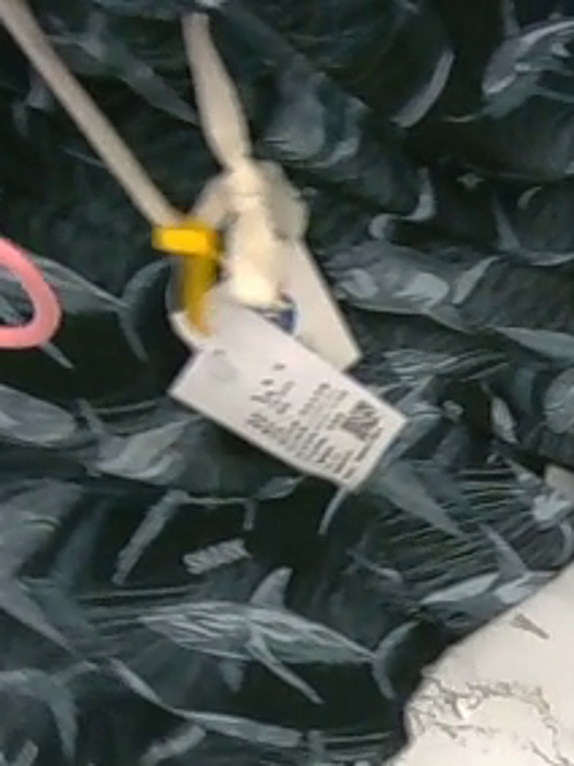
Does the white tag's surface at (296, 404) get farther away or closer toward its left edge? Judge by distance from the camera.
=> closer
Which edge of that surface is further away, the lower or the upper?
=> lower
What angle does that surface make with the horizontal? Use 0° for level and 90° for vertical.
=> 67°
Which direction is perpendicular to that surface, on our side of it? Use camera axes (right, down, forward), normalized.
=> (0.33, 0.43, -0.84)
